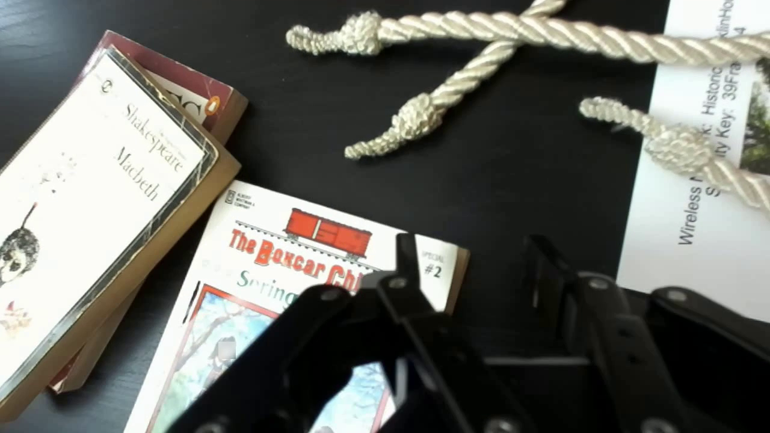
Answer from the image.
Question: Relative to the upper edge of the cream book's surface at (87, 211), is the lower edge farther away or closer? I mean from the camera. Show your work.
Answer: Normal (right, down, forward): x=-0.27, y=-0.18, z=-0.94
Result: closer

